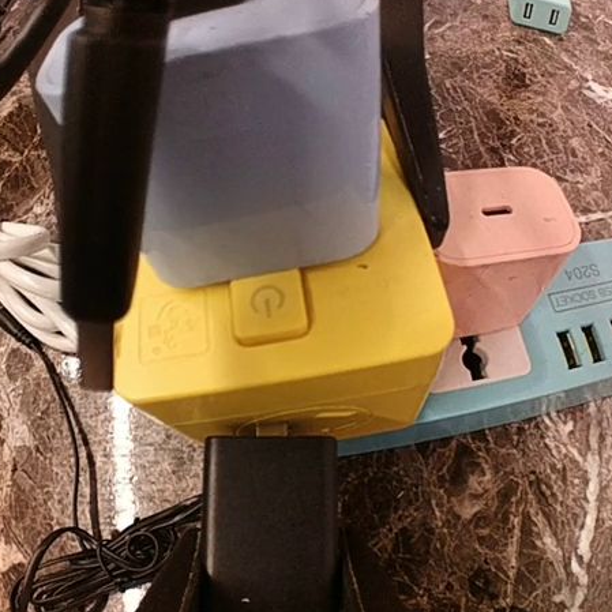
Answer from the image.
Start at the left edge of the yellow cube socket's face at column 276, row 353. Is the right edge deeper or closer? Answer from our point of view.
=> Closer.
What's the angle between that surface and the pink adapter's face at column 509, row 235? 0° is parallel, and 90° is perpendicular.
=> 5°.
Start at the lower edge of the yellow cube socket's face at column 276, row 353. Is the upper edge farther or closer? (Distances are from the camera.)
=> Farther.
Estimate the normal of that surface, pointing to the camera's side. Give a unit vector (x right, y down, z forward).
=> (-0.11, -0.39, -0.91)
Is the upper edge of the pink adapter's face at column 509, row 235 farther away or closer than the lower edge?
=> Farther away.
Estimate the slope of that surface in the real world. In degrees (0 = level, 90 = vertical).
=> 3°.
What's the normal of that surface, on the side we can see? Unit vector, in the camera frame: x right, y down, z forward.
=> (-0.06, -0.46, -0.89)
